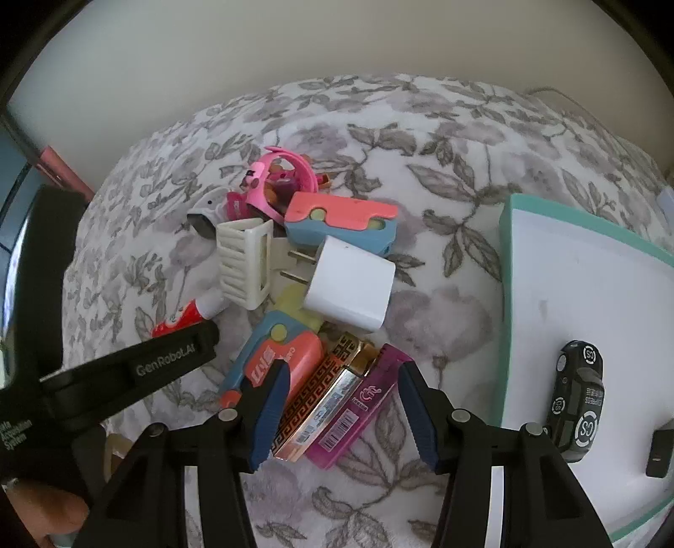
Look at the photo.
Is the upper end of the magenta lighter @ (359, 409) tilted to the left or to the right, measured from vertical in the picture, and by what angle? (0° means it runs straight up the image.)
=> right by 36°
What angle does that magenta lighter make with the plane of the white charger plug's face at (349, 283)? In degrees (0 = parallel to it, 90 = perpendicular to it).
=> 8°
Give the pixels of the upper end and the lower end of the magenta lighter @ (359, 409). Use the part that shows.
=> (399, 350) and (315, 465)
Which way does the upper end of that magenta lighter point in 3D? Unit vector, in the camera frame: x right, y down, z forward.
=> (0.57, -0.78, 0.24)
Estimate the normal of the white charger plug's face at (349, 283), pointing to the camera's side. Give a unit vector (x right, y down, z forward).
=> (0.29, -0.26, -0.92)
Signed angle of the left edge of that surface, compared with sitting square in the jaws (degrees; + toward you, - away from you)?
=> 18
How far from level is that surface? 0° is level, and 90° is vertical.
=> 32°
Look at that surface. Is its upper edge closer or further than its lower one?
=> further
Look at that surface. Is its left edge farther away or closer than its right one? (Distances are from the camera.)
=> closer
